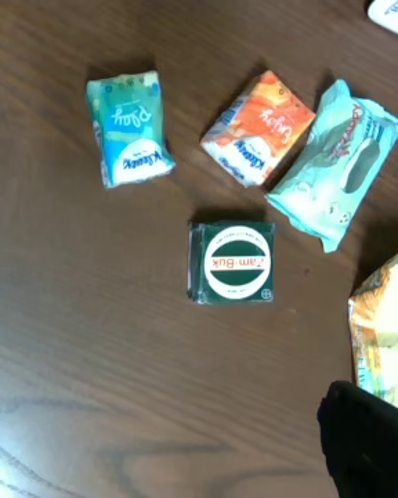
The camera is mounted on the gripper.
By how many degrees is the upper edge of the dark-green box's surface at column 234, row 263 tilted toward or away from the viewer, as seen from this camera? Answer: toward by 7°
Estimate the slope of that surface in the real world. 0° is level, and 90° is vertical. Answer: 1°
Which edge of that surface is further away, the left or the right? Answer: right
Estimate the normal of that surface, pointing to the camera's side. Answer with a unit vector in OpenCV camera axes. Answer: [0.38, 0.08, -0.92]
